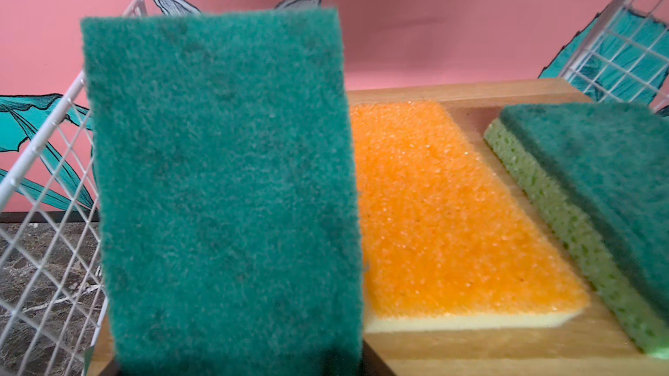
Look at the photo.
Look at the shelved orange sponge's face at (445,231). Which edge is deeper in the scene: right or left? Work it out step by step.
Normal (right, down, forward): x=0.12, y=-0.66, z=-0.74
Result: right
